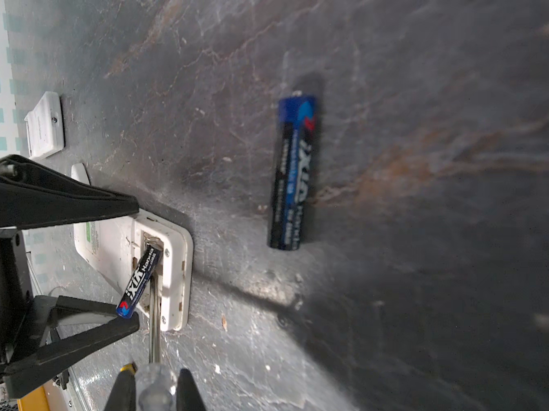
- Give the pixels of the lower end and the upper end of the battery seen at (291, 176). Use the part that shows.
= (282, 249) and (300, 93)
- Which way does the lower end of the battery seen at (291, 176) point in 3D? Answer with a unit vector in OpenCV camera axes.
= (-0.09, 0.99, 0.13)
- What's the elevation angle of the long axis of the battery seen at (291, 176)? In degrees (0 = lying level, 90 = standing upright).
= 1 degree
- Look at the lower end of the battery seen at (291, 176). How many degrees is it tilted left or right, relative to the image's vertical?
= left by 7 degrees
